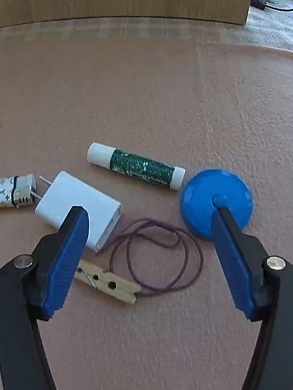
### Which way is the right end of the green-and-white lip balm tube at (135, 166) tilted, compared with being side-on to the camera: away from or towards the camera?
towards

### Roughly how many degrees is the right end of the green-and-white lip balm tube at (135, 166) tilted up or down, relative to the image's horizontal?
down by 18 deg

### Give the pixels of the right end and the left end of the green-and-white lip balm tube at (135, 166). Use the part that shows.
(182, 181) and (88, 151)

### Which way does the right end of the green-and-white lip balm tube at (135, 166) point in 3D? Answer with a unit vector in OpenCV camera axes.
[0.94, 0.31, -0.12]

